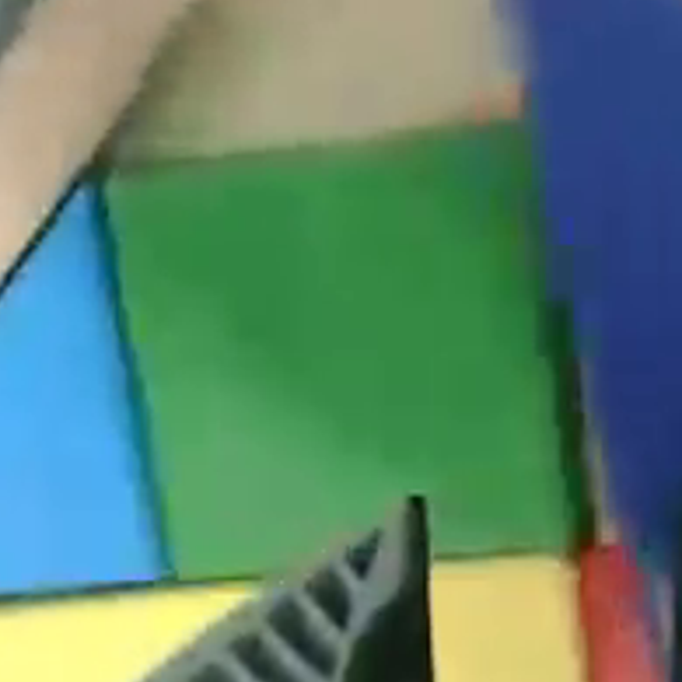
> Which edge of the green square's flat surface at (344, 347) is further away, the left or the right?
the left edge
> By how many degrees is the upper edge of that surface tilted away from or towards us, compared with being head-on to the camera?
towards us by 16°
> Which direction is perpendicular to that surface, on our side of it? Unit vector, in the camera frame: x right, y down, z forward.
(-0.18, 0.26, -0.95)
